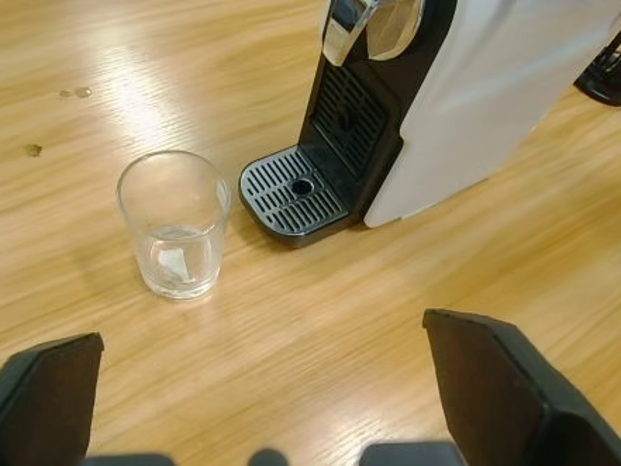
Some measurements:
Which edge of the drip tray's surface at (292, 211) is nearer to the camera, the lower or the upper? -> lower
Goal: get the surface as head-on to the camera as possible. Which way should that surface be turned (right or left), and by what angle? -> turn it 15° left
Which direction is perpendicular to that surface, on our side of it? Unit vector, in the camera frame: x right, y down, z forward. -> (0.24, -0.58, -0.78)
